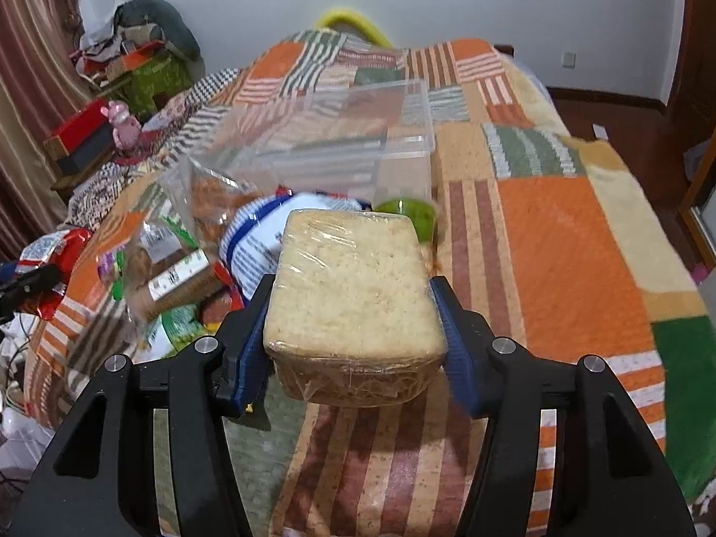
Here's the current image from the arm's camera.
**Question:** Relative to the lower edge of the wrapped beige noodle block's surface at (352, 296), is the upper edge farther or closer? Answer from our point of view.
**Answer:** Farther.

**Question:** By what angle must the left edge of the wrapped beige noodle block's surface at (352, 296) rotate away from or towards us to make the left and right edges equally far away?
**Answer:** Turn it 6° away from us.

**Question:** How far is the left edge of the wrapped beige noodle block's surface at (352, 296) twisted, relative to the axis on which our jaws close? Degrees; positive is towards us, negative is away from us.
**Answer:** 4

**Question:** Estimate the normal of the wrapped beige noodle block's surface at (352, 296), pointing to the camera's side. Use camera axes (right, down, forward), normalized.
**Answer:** (0.09, -0.69, -0.71)

